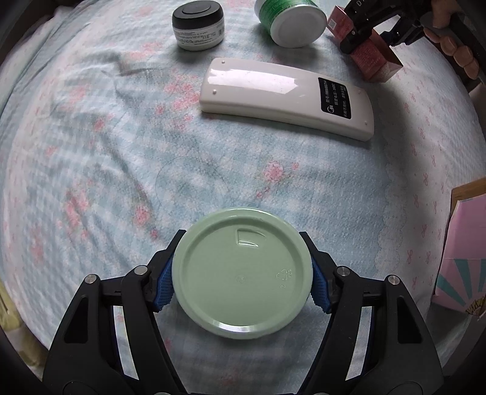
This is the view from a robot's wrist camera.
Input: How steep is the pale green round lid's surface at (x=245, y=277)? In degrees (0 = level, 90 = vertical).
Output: 9°.
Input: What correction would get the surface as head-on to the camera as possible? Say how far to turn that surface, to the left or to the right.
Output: Turn it left by 1°.
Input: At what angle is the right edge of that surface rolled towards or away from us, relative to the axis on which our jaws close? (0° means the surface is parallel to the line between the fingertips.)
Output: 0°.
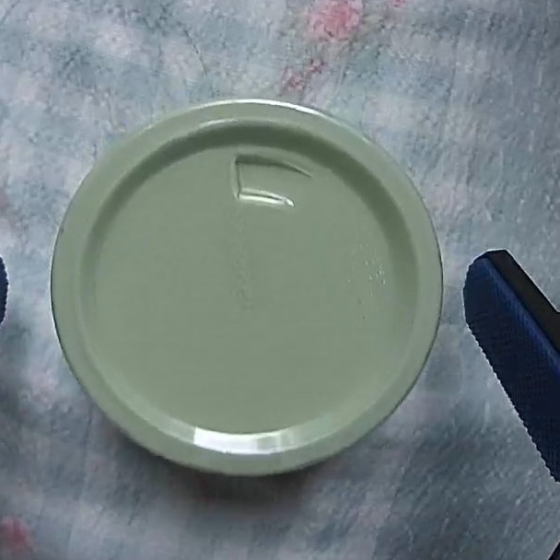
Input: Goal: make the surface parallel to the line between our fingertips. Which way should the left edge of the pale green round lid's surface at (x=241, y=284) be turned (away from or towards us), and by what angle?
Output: 0°.
